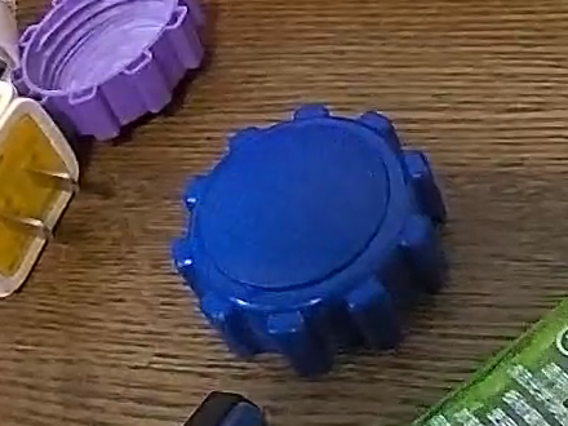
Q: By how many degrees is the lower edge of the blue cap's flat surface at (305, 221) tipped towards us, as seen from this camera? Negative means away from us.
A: 35
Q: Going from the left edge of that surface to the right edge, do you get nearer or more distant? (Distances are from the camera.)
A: Nearer.
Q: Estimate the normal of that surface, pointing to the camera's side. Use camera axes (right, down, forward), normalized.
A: (-0.31, -0.56, -0.76)
